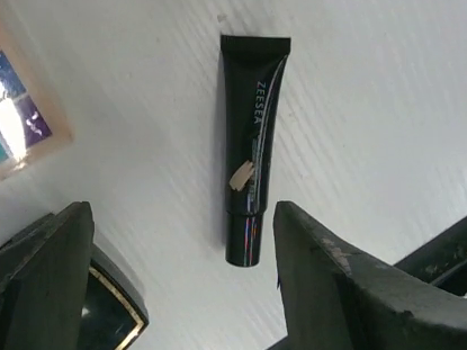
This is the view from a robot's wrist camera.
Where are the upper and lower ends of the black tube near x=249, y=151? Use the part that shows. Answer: x=256, y=36 and x=242, y=265
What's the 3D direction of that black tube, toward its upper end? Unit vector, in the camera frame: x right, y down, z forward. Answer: (0.05, -0.95, -0.32)
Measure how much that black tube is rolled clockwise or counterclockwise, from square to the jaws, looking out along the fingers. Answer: CW by 2°
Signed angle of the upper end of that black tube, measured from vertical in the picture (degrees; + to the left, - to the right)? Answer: -4
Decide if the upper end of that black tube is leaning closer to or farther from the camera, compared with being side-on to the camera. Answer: closer
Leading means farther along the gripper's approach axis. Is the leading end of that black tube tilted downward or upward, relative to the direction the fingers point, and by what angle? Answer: up by 55°
